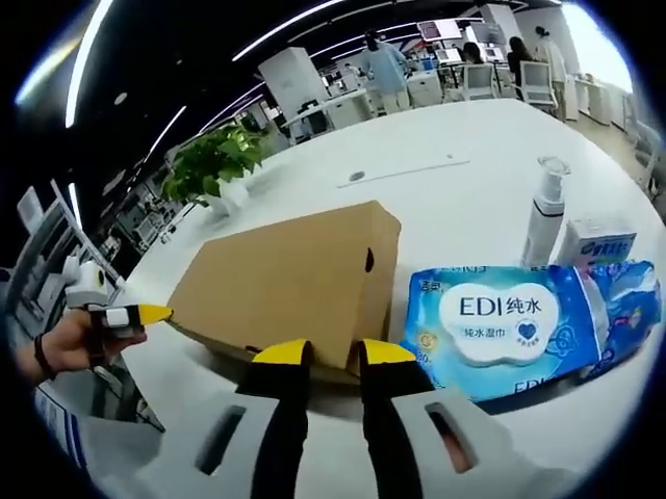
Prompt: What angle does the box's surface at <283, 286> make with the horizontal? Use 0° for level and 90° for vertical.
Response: 5°.

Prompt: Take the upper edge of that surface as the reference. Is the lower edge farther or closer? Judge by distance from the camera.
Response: Closer.

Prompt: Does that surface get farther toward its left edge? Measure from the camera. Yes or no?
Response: Yes.

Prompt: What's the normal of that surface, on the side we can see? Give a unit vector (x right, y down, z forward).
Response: (-0.42, -0.60, -0.68)

